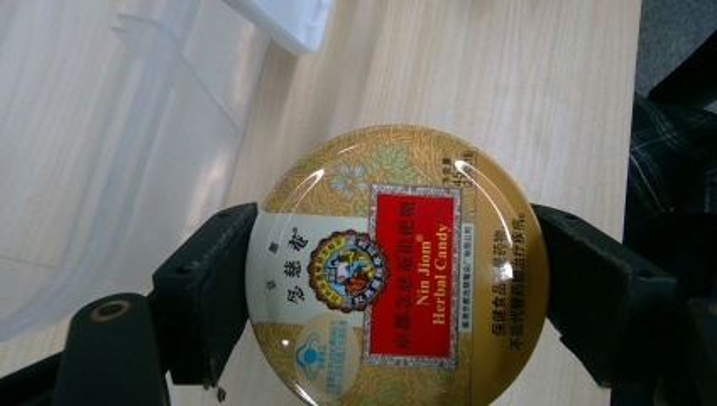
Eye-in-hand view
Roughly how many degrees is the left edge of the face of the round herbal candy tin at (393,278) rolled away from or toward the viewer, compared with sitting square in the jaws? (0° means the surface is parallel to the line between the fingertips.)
away from the viewer by 1°

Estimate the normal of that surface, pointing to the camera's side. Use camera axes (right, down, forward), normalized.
x=-0.02, y=-0.09, z=-1.00

